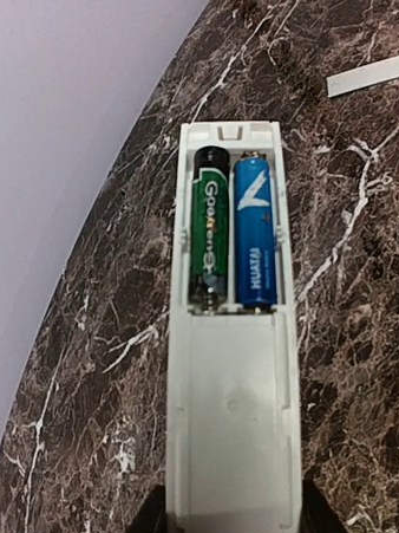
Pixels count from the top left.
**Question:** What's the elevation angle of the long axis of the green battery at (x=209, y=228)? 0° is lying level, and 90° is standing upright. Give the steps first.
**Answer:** Ends: upper (x=210, y=146); lower (x=209, y=310)
Axis, lower to upper (right, down, forward): (0.01, -0.92, 0.39)
Up: (-0.62, -0.38, -0.69)
Result: 4°

